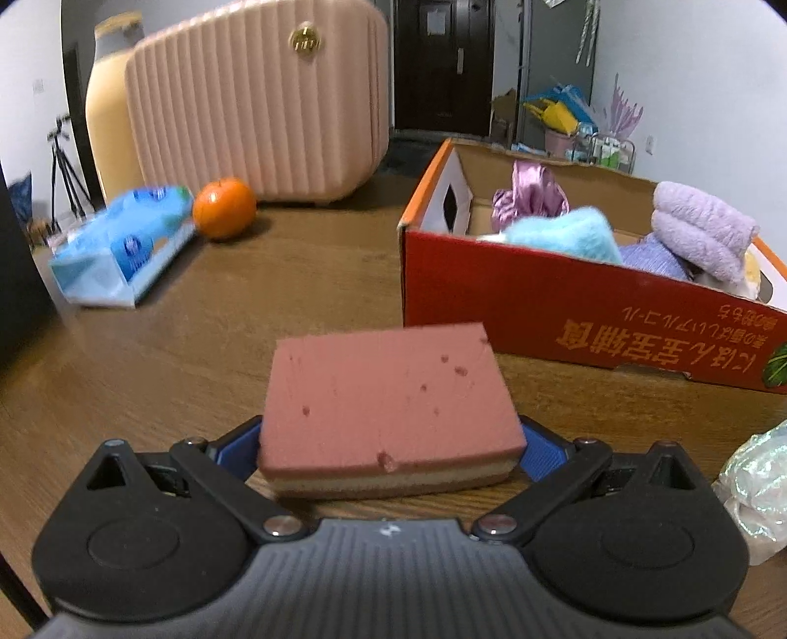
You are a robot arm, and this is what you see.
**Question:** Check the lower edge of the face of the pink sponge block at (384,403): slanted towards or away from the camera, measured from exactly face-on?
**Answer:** Towards.

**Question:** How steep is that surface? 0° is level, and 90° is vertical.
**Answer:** 3°.

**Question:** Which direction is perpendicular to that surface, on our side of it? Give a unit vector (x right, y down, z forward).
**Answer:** (0.00, -0.74, -0.67)

